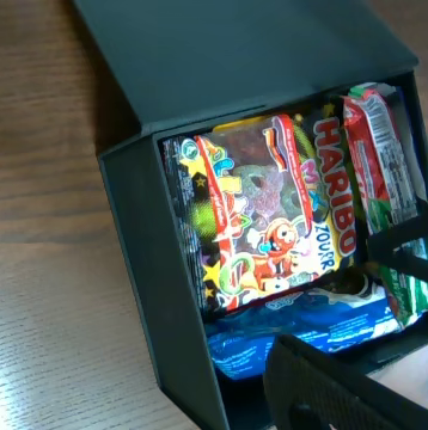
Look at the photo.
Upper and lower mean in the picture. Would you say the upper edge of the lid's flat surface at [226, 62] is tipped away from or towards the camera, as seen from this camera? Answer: away from the camera
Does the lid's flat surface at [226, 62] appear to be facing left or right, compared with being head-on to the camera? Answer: right
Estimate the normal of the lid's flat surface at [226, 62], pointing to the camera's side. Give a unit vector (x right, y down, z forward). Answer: (0.40, -0.42, -0.81)
